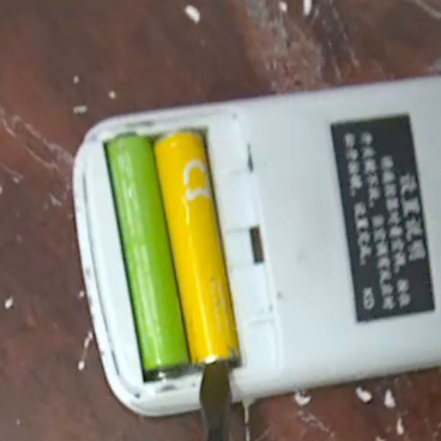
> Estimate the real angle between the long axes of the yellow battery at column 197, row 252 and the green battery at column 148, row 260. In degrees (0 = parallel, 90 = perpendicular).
2°
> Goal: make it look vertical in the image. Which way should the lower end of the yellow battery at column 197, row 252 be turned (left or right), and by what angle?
Turn it left by 11°
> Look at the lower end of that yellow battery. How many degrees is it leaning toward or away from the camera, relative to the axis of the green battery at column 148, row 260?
Away by 1°
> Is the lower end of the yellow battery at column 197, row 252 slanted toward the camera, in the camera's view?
Yes
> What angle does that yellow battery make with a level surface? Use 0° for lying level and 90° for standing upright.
1°
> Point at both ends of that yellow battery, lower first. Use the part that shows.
column 218, row 361 and column 173, row 133
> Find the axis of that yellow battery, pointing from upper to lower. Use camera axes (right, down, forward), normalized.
x=0.21, y=0.92, z=-0.32
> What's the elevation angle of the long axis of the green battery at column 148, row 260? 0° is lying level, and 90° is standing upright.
0°
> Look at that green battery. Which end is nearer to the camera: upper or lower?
Lower
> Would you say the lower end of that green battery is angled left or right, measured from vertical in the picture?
Right
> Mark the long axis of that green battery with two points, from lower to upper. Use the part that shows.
column 167, row 373 and column 127, row 135
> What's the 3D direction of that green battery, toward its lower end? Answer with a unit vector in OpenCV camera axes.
x=0.18, y=0.92, z=-0.34
